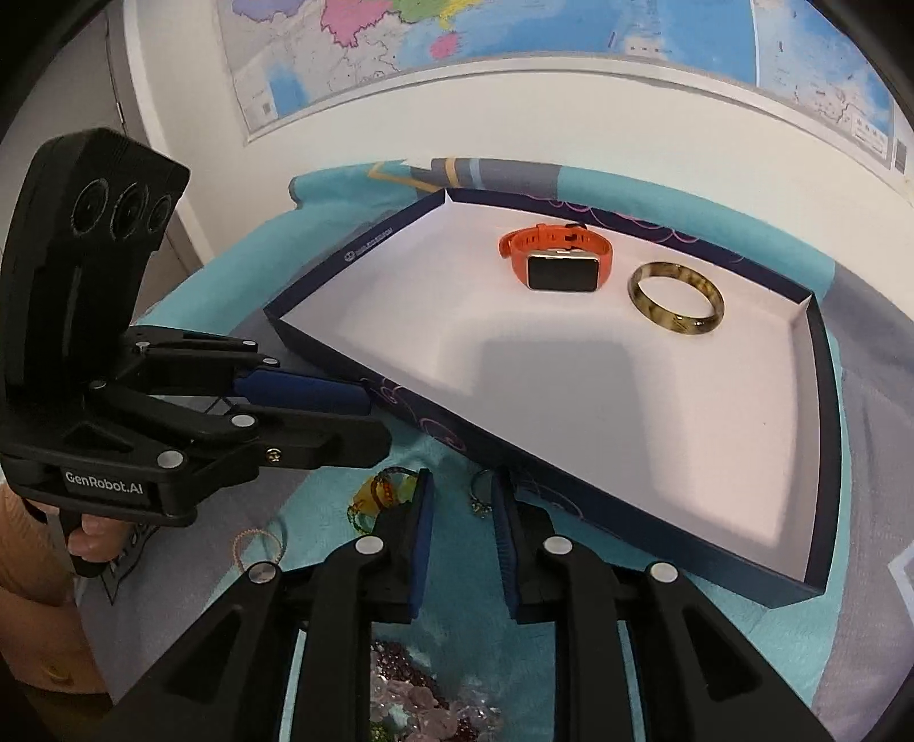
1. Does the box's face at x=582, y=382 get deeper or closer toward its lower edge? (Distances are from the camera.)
Closer.
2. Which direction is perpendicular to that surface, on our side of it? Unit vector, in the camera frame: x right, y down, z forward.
[-0.16, -0.65, -0.74]
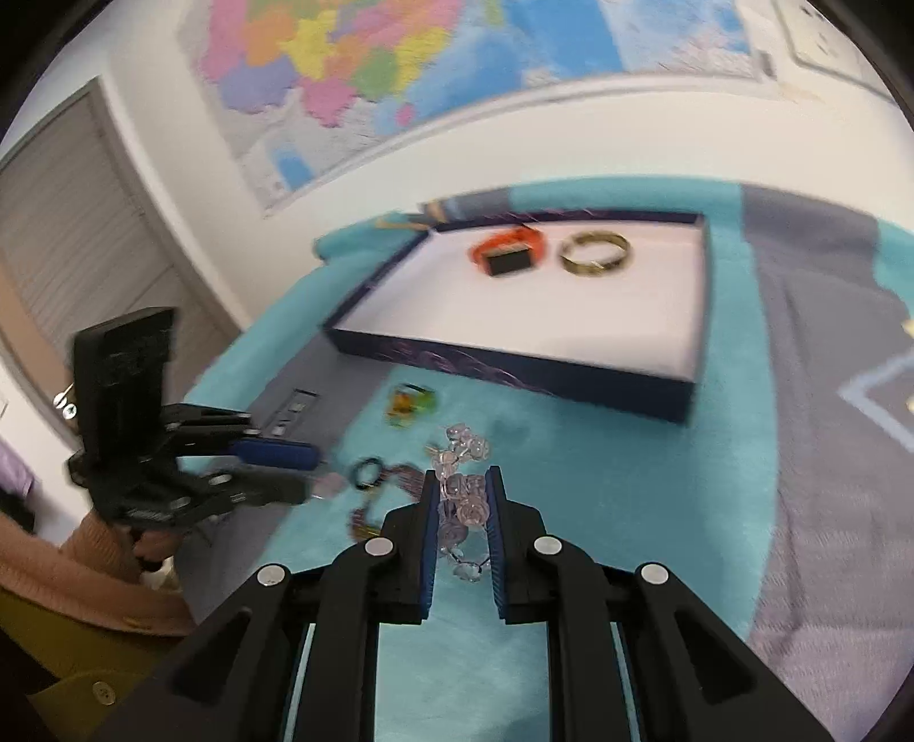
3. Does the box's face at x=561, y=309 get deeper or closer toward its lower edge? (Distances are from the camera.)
Closer.
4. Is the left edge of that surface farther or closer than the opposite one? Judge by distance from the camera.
Farther.
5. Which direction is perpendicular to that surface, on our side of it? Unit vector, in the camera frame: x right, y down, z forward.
[-0.37, -0.67, -0.64]
